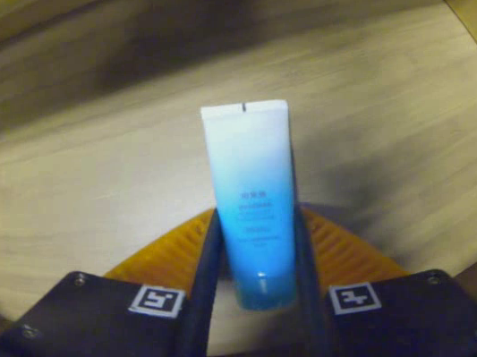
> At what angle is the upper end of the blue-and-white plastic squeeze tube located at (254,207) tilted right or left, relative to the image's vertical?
left by 6 degrees
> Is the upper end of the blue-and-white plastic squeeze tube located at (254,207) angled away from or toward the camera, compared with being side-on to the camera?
toward
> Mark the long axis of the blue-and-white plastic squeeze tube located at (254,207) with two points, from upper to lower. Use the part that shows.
(244,102) and (267,309)
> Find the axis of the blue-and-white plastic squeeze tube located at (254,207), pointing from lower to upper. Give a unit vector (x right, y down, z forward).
[-0.09, -0.96, -0.26]
